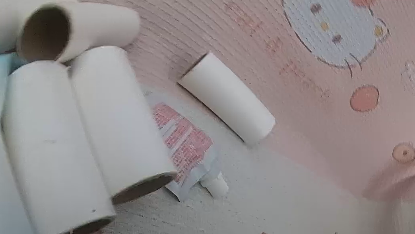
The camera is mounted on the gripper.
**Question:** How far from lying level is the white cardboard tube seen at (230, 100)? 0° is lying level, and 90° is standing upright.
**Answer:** 3°

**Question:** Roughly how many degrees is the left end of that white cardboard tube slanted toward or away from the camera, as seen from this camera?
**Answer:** 18° toward the camera

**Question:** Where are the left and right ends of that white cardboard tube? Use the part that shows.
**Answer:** (192, 67) and (266, 136)

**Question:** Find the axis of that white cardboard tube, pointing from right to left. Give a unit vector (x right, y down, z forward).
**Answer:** (-0.71, -0.64, -0.28)

